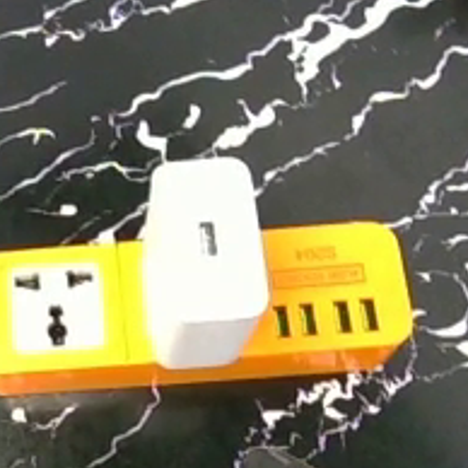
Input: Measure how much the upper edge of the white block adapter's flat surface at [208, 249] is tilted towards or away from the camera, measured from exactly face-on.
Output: 23 degrees away
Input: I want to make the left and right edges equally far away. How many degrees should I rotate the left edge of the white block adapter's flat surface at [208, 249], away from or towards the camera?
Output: turn it 6 degrees away from the camera
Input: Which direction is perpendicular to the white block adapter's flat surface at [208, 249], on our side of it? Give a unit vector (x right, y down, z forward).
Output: [0.11, -0.41, -0.91]
